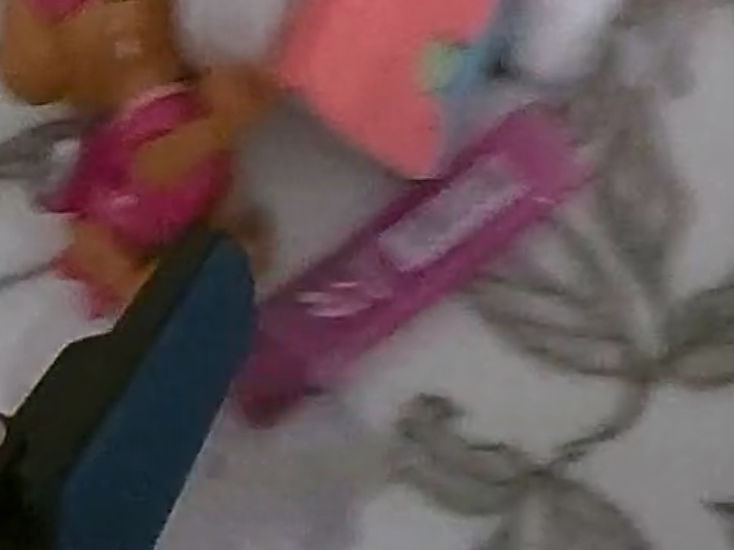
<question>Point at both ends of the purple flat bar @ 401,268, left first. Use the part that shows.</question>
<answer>232,402 and 570,131</answer>
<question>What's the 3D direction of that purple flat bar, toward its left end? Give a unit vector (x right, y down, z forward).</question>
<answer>x=-0.78, y=0.63, z=0.06</answer>
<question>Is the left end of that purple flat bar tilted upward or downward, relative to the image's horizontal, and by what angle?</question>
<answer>downward by 39 degrees</answer>
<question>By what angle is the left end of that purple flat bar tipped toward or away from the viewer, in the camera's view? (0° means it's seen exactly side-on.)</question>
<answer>away from the viewer by 1 degree</answer>
